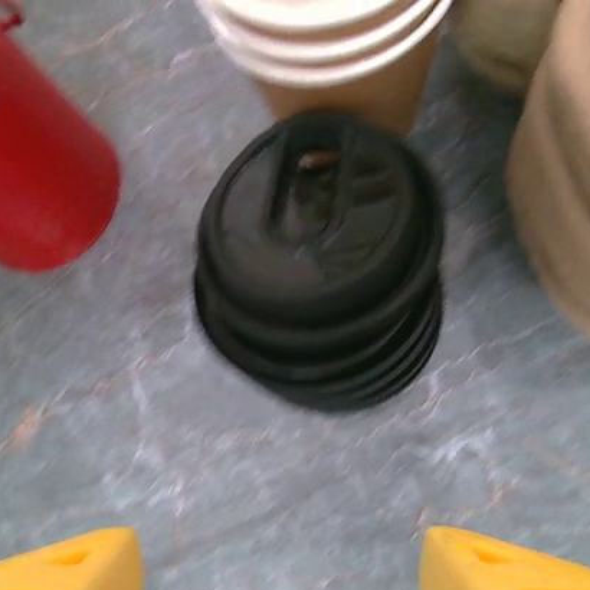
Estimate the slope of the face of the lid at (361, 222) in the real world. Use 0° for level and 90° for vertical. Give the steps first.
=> Normal (right, down, forward): (-0.19, -0.34, -0.92)
Up: (-0.16, -0.27, -0.95)
Result: 4 deg
